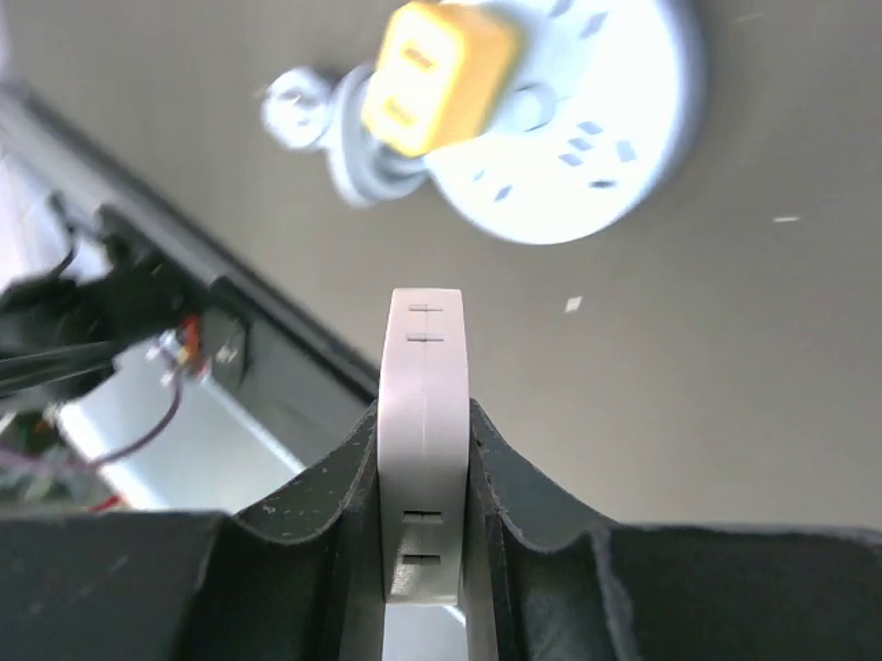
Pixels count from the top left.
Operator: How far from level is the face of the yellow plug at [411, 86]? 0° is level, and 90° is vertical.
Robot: 4°
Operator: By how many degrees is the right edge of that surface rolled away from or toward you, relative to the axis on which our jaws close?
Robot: Toward me by 32°
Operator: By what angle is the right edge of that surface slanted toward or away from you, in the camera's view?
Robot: Toward me by 34°
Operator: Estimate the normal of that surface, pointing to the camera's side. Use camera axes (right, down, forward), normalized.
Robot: [-0.52, 0.41, -0.75]
